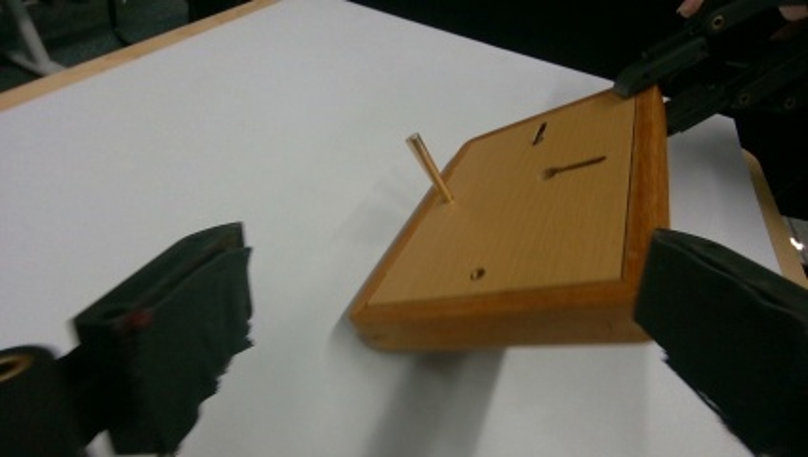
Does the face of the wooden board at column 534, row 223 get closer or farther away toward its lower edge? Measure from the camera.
closer

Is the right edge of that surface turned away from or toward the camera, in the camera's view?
toward

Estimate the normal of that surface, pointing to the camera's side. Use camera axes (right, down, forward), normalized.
[-0.46, -0.78, -0.42]

